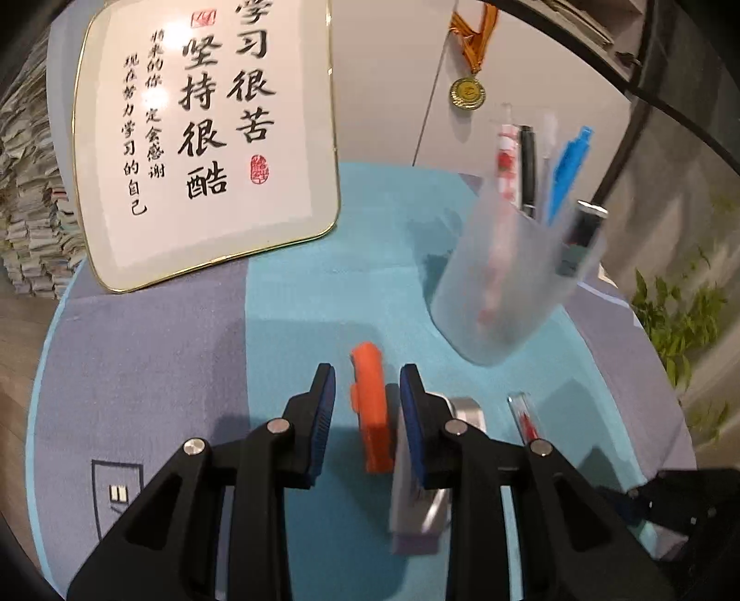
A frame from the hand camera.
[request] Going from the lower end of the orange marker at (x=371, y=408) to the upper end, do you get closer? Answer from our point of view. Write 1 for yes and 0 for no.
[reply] 0
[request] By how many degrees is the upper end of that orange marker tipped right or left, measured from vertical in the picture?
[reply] left by 6°
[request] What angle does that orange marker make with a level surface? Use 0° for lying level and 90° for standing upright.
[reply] 4°
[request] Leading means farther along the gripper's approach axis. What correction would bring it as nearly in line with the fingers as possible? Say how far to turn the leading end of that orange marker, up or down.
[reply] turn it down by 40°
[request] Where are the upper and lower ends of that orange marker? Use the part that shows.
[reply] (x=364, y=341) and (x=379, y=473)
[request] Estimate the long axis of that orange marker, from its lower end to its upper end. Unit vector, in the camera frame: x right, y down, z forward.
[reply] x=-0.10, y=-0.82, z=0.57
